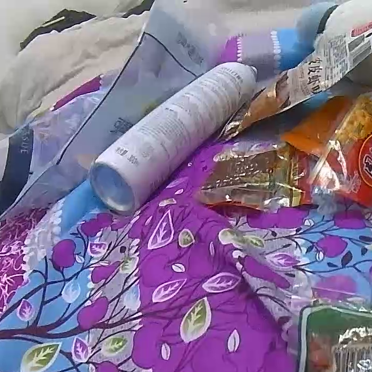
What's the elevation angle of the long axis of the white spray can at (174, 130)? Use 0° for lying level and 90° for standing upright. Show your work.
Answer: Ends: right (254, 67); left (102, 202)
Axis, left to right (right, down, forward): (0.55, -0.61, 0.57)
Up: (-0.31, -0.82, -0.49)
Result: 3°
